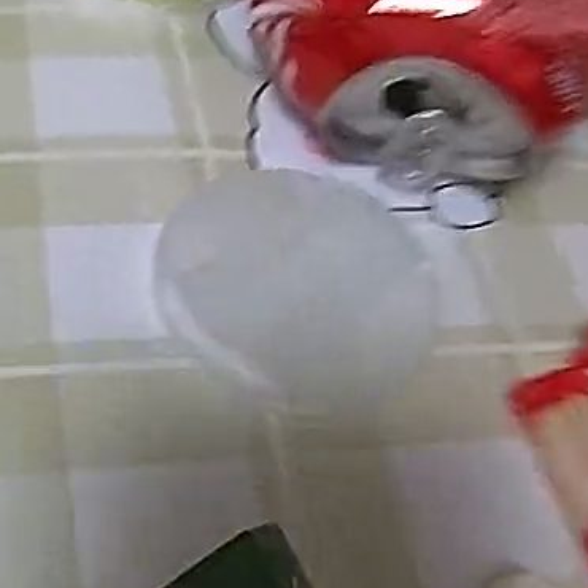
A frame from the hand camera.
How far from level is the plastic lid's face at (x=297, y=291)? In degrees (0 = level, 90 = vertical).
3°.

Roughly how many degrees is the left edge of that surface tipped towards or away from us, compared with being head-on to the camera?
16° towards.

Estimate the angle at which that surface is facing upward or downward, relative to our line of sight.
36° up.

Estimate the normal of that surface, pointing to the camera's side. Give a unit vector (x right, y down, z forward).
(0.22, -0.58, -0.79)

